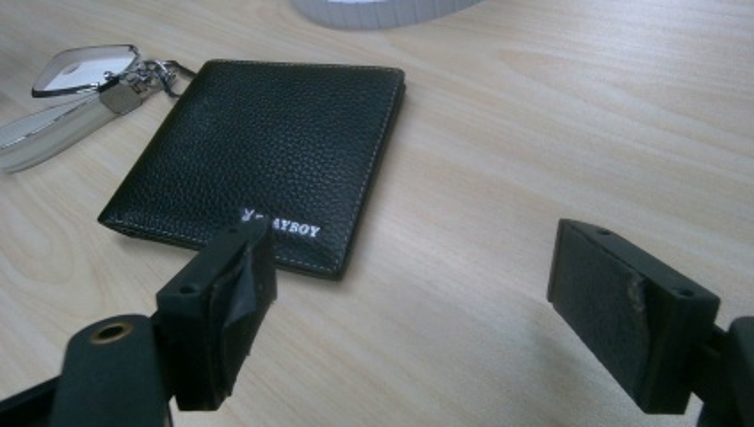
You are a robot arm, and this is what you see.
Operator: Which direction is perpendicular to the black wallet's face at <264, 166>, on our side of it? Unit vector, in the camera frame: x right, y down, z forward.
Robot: x=-0.19, y=-0.47, z=-0.86
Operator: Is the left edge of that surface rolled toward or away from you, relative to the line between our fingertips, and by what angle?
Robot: 12 degrees away
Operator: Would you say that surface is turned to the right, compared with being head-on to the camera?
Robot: no
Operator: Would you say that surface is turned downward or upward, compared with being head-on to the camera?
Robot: up
